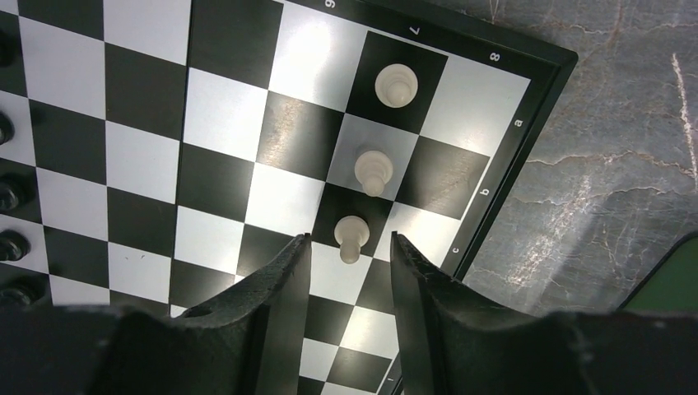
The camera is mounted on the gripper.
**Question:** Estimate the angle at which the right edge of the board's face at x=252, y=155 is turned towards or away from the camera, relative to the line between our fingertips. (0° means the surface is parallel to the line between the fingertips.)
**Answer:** 3 degrees towards

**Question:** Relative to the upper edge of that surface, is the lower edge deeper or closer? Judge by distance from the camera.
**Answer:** deeper

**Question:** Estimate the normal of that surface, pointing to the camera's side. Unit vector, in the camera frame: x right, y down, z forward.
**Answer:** [-0.06, 0.43, -0.90]

